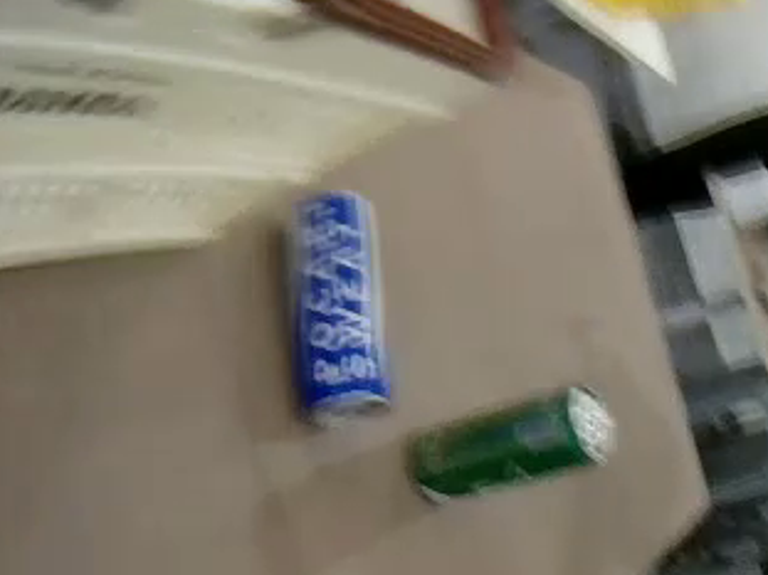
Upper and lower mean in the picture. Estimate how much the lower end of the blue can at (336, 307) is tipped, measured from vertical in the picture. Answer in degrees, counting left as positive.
-2
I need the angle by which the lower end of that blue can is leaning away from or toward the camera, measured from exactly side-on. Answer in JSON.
{"direction": "toward", "degrees": 23}
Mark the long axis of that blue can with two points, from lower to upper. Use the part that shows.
(342, 421) and (334, 192)
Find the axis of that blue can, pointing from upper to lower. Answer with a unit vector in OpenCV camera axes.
(0.07, 0.91, -0.40)
